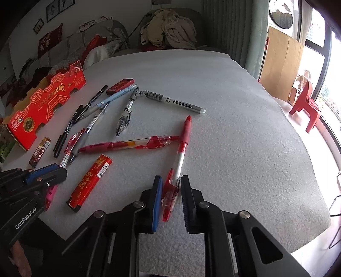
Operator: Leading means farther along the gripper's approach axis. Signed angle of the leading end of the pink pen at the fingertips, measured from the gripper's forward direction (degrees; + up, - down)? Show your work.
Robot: Ends: upper 190,115; lower 162,221
Axis, lower to upper (right, down, forward): x=0.25, y=-0.71, z=0.66
Fingers: x=0.01, y=-0.20, z=0.98
Result: 35
